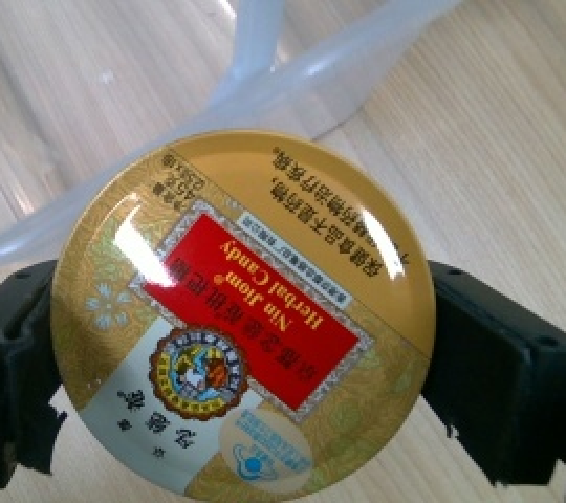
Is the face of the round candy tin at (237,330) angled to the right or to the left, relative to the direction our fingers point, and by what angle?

left by 3 degrees

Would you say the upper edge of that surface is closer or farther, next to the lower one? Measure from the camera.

closer

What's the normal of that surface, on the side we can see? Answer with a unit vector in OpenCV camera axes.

(0.14, 0.11, -0.98)

